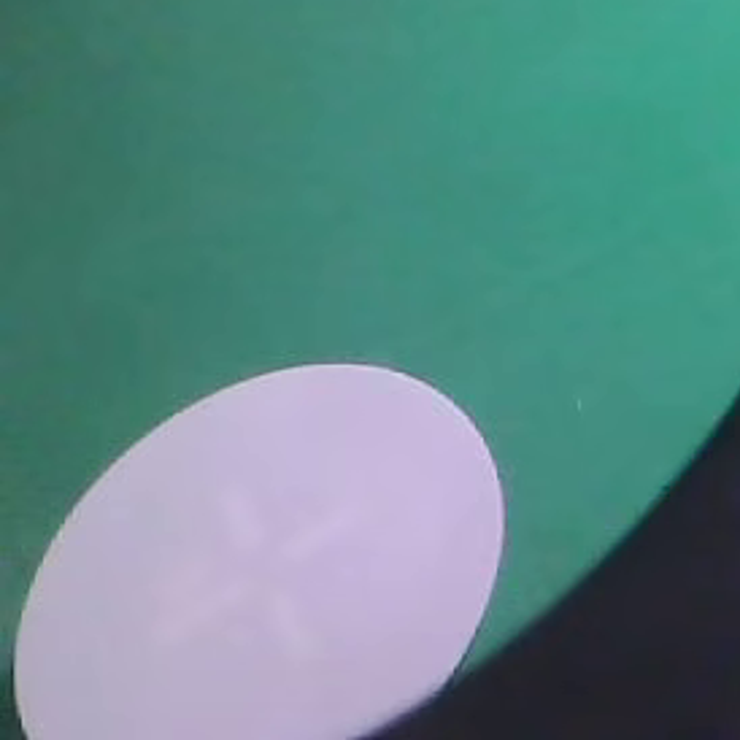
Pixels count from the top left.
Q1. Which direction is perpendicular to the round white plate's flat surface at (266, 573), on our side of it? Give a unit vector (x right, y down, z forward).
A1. x=-0.37, y=-0.51, z=-0.78

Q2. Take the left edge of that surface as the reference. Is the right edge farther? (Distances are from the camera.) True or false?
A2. False.

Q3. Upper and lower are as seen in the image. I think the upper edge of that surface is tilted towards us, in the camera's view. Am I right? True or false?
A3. False.

